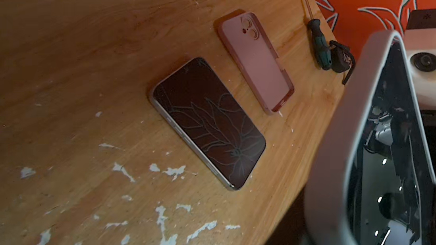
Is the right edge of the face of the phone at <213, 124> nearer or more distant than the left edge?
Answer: More distant.
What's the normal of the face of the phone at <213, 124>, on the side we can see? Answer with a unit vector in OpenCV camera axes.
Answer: x=0.61, y=-0.20, z=-0.76
